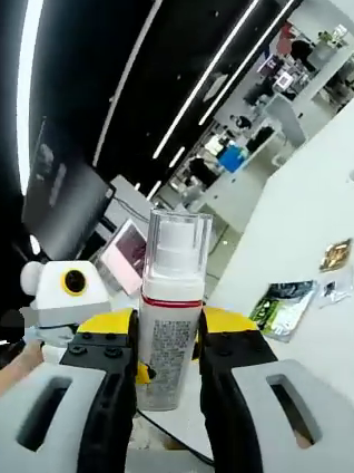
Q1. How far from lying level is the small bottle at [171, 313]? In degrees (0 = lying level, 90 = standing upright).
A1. 38 deg

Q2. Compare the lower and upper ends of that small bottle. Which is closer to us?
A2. the upper end

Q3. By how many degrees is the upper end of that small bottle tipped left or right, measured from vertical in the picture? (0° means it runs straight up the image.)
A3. right by 5 deg

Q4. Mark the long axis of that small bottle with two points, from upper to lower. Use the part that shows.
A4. [178, 212] and [162, 411]

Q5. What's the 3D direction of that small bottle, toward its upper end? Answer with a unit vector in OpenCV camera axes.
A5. (0.07, -0.98, -0.17)

